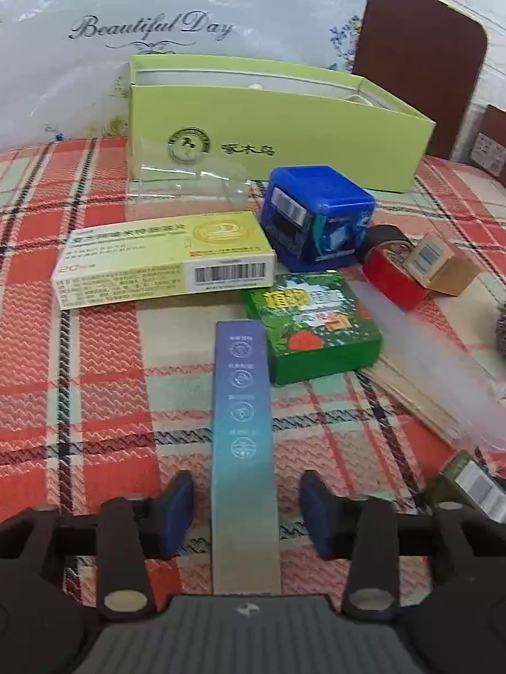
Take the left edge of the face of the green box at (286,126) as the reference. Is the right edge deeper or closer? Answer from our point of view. Deeper.
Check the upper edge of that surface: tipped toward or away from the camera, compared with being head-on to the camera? Toward.
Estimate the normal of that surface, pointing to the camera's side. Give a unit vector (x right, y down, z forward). x=0.24, y=0.77, z=-0.60
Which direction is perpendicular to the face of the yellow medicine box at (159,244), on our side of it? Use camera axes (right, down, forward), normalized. x=0.01, y=-0.78, z=-0.63
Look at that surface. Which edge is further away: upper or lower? Upper.
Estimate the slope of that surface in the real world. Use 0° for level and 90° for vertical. 12°.
